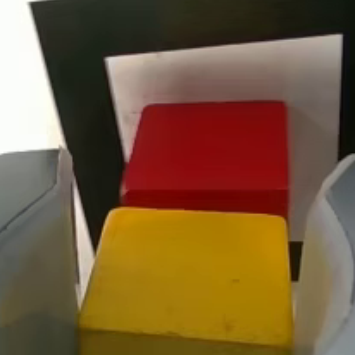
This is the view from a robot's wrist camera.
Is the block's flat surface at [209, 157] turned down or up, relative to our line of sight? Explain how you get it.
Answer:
Normal (right, down, forward): [-0.06, -0.80, -0.60]
Result: up
